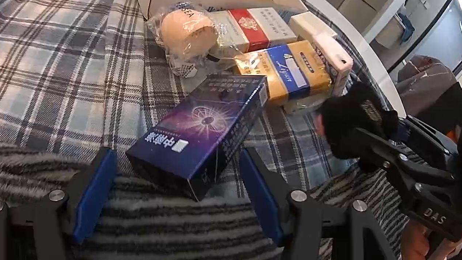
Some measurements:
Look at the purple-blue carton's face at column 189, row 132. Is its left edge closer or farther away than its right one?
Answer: Farther away
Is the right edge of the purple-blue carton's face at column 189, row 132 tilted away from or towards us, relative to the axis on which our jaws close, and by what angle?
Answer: 14° towards us
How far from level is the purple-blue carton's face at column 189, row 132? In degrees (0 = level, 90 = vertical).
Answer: 39°
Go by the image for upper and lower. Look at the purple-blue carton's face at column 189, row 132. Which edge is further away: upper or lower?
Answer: The upper edge
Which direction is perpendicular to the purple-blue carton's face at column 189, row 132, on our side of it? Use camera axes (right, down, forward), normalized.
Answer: x=-0.10, y=-0.76, z=-0.64
